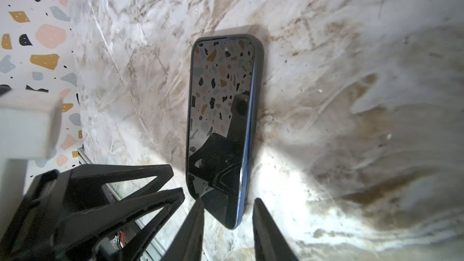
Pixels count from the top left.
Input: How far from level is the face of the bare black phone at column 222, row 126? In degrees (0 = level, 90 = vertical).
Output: 2°
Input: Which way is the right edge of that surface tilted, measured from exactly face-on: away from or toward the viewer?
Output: toward
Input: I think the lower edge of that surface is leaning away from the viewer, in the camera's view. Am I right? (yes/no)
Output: yes
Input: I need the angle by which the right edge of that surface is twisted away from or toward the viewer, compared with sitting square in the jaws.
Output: toward by 38°
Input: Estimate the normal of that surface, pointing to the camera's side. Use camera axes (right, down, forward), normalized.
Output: x=-0.60, y=0.16, z=-0.79
